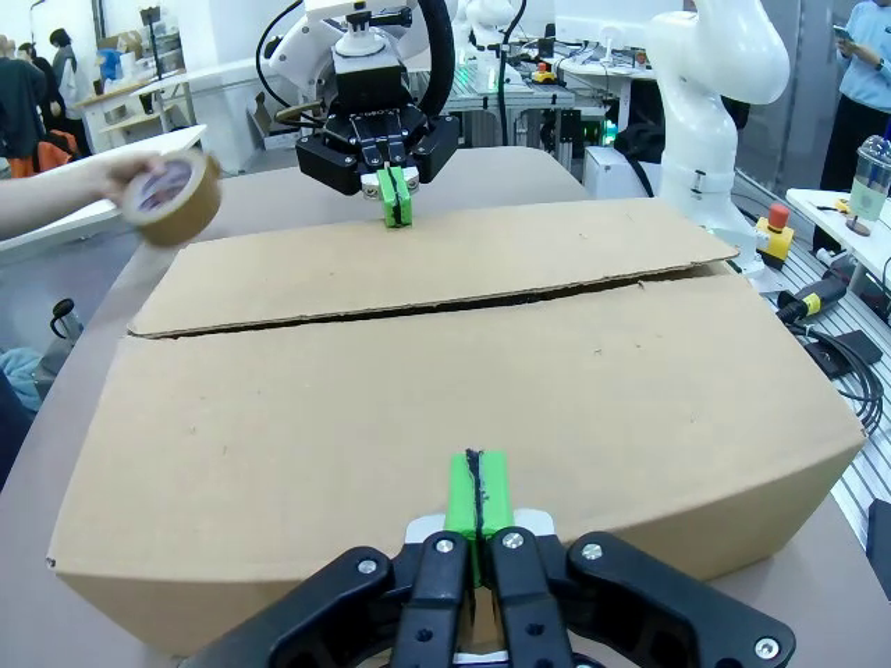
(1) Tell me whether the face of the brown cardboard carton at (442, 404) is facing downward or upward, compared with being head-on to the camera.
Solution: Upward
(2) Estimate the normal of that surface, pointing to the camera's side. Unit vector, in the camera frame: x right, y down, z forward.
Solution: [-0.04, -0.78, -0.63]
